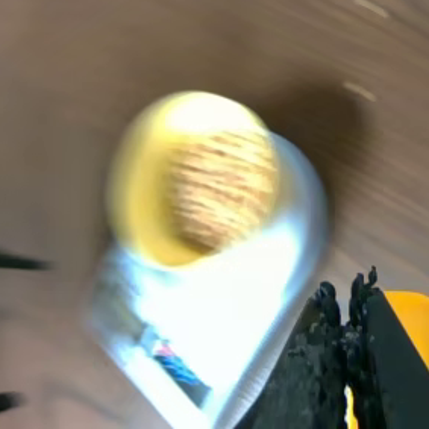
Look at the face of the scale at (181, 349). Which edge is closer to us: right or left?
the right edge
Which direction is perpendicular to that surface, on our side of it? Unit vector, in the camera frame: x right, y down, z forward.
x=-0.63, y=-0.03, z=-0.77
